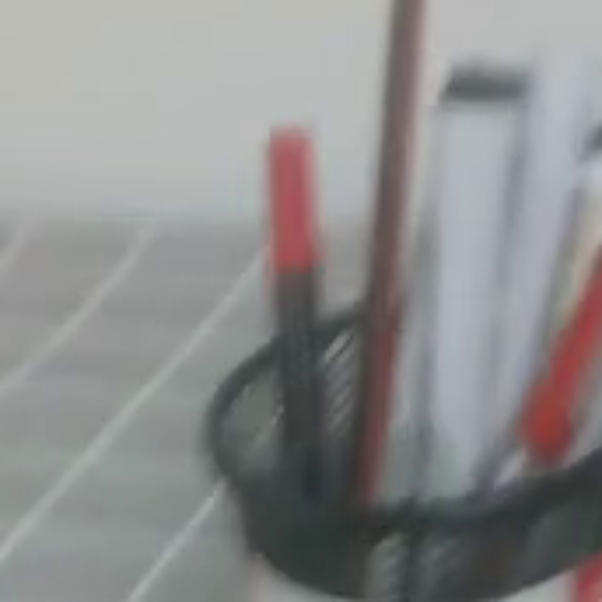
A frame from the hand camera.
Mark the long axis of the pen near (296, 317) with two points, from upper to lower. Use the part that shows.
(286, 127) and (306, 499)
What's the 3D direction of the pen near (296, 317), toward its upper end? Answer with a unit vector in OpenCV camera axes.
(-0.06, -1.00, 0.01)
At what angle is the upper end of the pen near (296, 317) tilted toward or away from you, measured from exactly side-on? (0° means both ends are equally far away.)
0°.
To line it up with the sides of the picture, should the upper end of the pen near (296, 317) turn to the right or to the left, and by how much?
Turn it 3° right.
